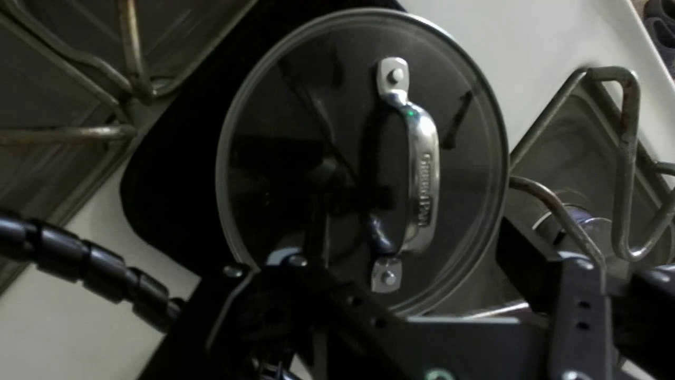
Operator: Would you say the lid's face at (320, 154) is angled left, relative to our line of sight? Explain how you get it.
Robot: Normal (right, down, forward): [0.27, 0.13, -0.95]
Result: No
